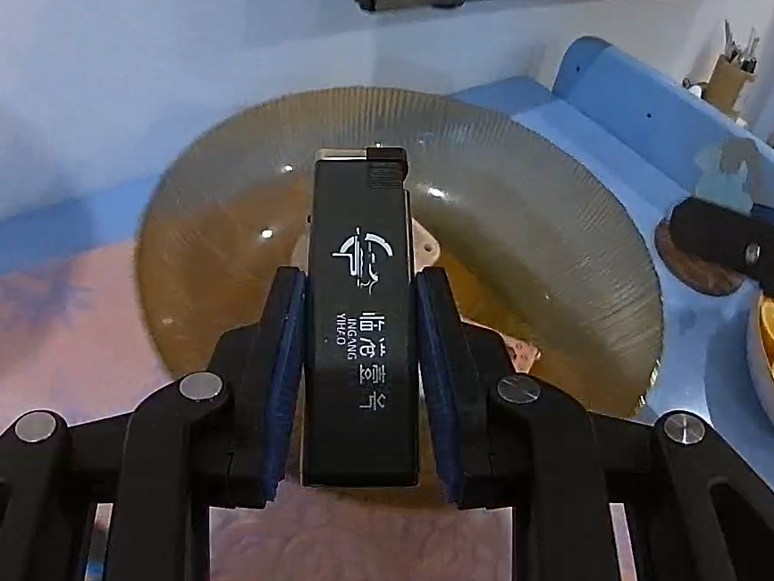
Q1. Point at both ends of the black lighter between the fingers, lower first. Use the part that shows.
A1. (355, 489) and (368, 146)

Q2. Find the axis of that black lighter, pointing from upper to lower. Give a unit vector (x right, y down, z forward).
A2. (-0.02, 0.96, -0.28)

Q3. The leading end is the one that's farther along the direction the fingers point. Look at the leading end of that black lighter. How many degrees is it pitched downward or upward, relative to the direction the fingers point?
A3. 43° upward

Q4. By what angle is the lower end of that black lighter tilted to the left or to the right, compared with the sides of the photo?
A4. 2° to the left

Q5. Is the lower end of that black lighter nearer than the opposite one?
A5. yes

